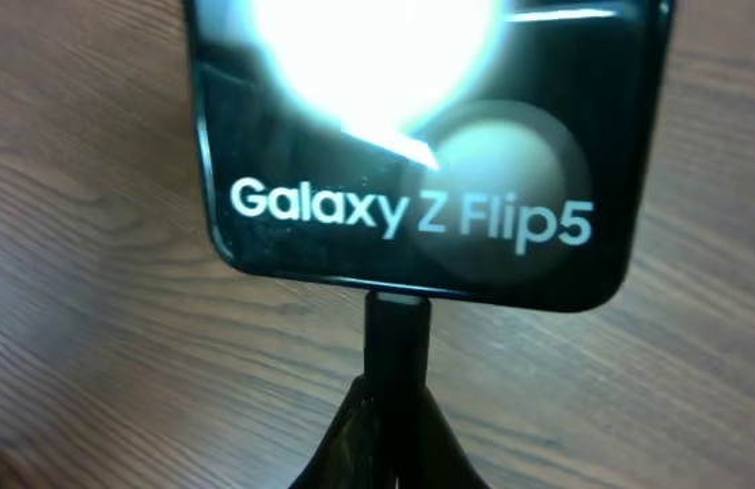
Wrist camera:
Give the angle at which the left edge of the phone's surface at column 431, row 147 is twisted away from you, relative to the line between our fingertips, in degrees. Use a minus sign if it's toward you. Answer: 11
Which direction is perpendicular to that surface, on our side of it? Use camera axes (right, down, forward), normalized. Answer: (-0.25, 0.28, -0.93)
